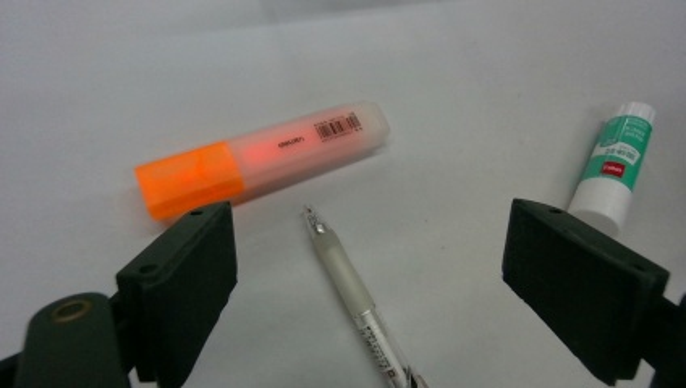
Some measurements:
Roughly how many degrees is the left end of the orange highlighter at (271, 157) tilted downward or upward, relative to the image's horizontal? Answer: 17° downward
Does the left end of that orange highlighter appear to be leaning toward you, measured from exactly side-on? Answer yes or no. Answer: Yes
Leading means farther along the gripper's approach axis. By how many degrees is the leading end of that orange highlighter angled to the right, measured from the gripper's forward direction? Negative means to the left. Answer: 63
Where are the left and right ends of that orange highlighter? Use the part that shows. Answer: (143, 197) and (386, 122)
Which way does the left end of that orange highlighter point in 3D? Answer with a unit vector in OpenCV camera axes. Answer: (-0.87, 0.33, -0.37)
